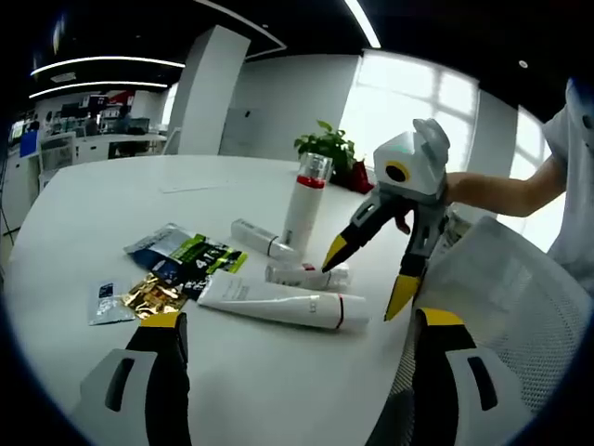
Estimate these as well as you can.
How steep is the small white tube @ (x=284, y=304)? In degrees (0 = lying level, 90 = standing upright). 7°.
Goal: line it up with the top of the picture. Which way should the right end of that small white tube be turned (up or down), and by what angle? Turn it 10° up.
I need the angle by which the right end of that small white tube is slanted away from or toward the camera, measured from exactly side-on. 3° toward.
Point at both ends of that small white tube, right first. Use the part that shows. (x=369, y=314) and (x=201, y=284)
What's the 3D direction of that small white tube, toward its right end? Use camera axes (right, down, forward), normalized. [0.99, 0.16, -0.04]
